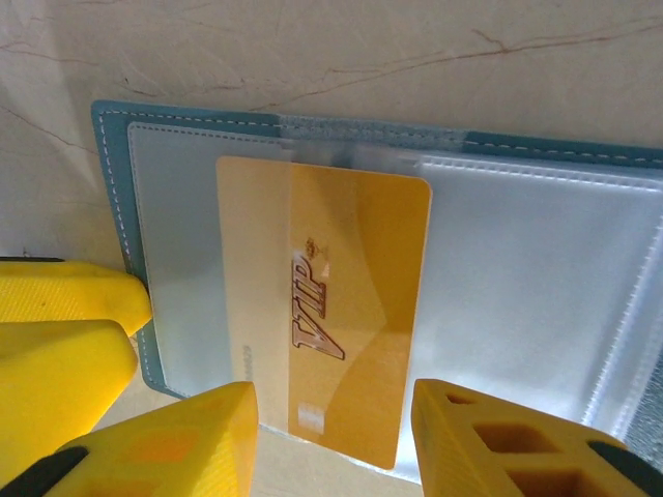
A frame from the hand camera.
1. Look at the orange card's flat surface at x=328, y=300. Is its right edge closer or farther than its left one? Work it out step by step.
Normal (right, down, forward): (-0.35, 0.35, -0.87)
Result: closer
